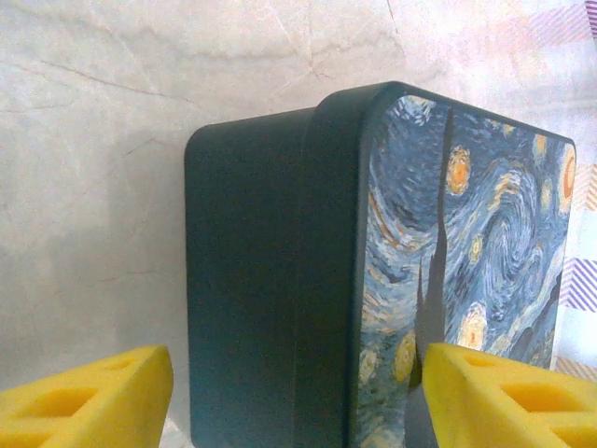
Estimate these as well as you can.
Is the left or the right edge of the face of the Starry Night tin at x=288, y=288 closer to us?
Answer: right
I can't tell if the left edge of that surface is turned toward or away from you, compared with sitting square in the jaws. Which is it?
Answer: away
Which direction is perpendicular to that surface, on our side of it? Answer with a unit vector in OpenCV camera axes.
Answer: [-0.74, 0.05, -0.67]
